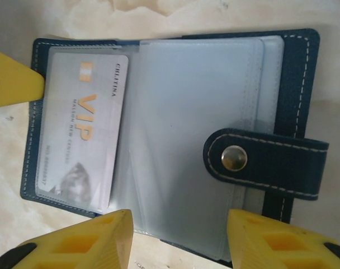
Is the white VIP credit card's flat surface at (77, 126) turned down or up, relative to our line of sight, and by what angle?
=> Up by 5°
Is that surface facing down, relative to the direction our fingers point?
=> No
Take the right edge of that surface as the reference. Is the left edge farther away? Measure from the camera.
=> Yes
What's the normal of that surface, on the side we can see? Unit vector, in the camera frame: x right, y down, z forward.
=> [-0.36, -0.04, -0.93]
